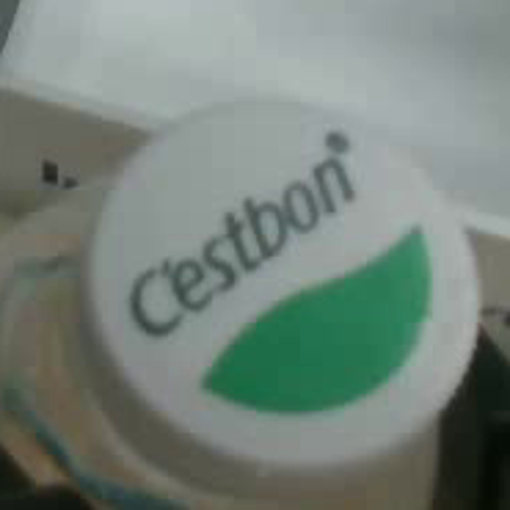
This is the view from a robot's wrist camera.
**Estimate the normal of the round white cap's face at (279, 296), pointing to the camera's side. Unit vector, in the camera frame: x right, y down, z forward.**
[0.16, -0.41, -0.90]

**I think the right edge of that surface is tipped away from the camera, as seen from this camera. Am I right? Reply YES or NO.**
YES

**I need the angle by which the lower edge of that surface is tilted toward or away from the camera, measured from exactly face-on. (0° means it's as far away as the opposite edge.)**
23 degrees toward the camera.

